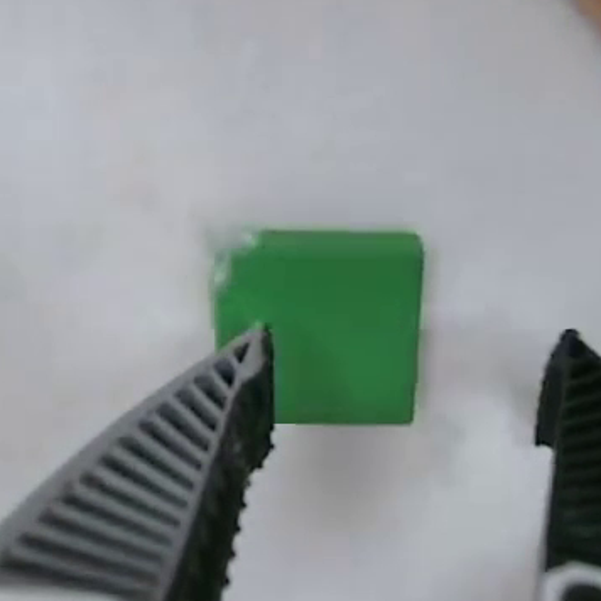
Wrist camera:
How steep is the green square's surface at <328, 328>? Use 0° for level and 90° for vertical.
2 degrees.
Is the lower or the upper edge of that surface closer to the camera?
The upper edge.
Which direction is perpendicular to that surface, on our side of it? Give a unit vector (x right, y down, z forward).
x=-0.02, y=0.50, z=-0.86
